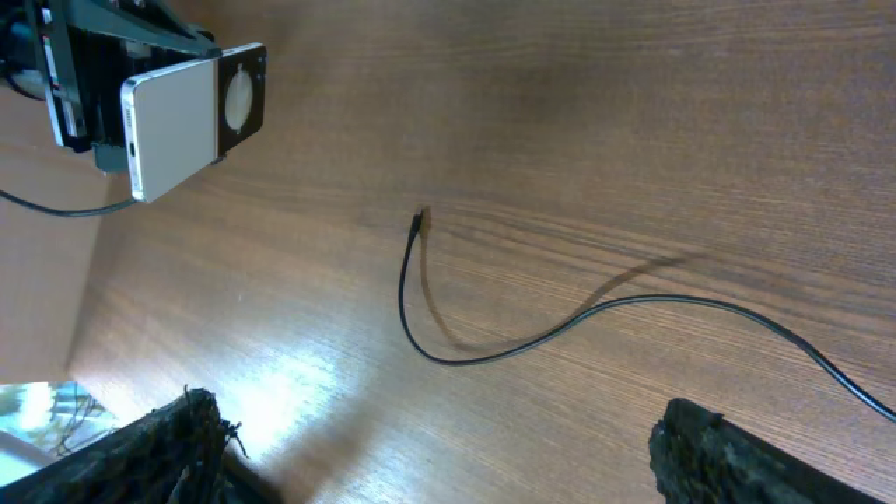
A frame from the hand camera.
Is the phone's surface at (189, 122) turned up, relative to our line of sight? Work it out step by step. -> Normal (right, down, forward): [0.98, 0.22, 0.01]
Result: no
